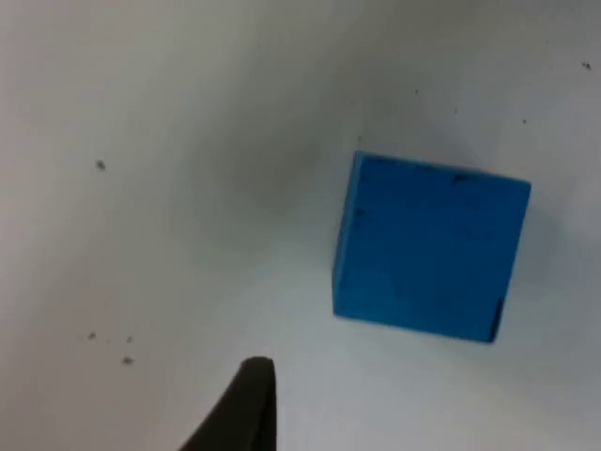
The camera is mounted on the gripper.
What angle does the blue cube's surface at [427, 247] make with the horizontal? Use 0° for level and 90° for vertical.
1°
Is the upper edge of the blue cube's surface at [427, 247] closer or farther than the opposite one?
Closer
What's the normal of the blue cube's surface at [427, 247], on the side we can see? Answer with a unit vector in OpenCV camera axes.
x=-0.07, y=0.11, z=-0.99
